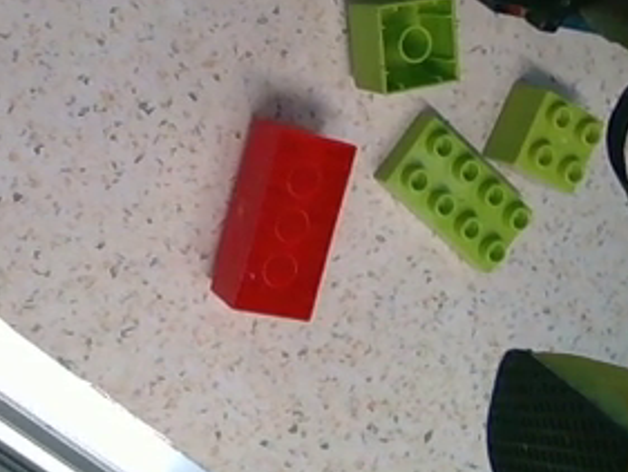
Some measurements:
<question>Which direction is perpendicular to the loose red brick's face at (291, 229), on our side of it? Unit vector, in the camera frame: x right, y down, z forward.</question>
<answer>(0.49, 0.27, -0.83)</answer>
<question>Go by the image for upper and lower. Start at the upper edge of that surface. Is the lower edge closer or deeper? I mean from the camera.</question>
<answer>Deeper</answer>
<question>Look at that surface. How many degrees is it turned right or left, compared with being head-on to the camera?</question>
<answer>29° right</answer>
